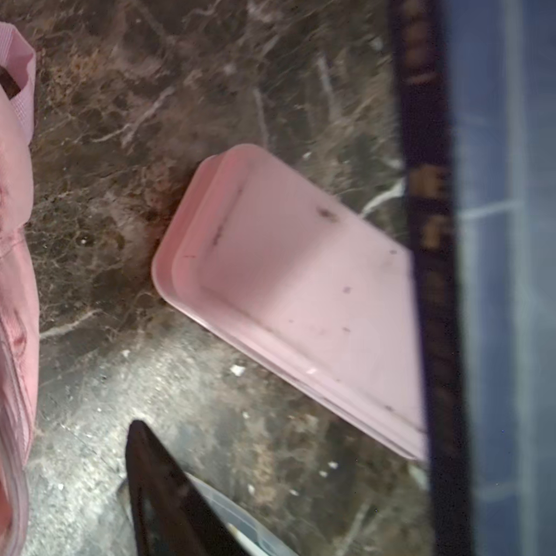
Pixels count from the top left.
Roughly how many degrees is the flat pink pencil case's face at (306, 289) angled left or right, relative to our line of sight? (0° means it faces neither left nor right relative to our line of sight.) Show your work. Normal (right, down, forward): (0.67, 0.01, -0.75)
Result: 45 degrees right
